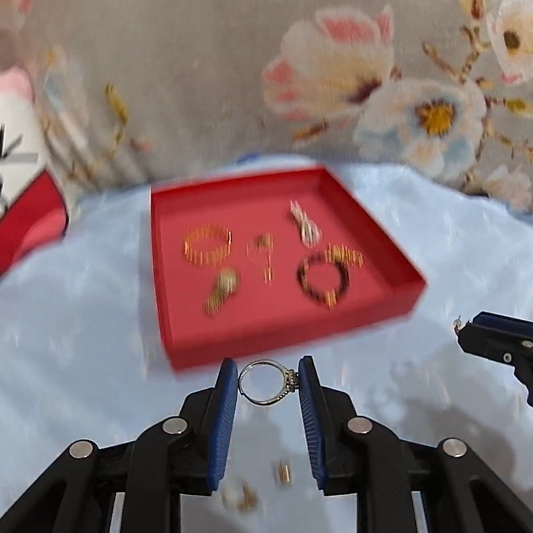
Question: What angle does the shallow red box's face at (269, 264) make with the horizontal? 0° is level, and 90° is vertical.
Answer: 7°

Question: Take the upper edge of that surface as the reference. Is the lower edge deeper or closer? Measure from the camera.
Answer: closer

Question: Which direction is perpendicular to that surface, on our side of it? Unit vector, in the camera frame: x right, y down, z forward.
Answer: [0.03, -0.72, -0.70]

